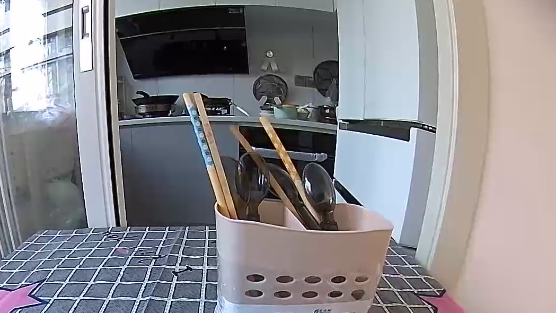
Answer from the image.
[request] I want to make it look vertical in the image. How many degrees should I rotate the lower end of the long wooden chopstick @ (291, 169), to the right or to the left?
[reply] turn it left by 27°
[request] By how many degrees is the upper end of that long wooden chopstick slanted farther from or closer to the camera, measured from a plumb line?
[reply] farther by 23°
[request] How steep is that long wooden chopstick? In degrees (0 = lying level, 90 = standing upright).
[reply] 53°
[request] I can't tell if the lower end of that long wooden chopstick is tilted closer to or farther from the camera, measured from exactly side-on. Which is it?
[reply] closer
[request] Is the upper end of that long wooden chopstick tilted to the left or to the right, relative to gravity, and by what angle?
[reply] left by 31°
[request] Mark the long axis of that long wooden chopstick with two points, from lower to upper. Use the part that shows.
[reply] (316, 224) and (262, 115)
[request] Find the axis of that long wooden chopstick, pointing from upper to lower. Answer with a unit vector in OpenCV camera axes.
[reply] [0.42, 0.87, -0.27]
